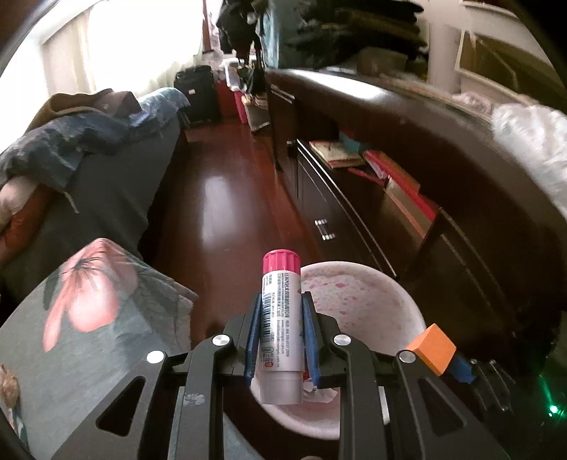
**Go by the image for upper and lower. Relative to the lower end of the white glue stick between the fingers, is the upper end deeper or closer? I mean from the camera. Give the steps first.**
Ends: upper x=281, y=249; lower x=280, y=404
Axis, lower to upper (right, down, forward): (0.00, -0.80, 0.59)
Result: Deeper.

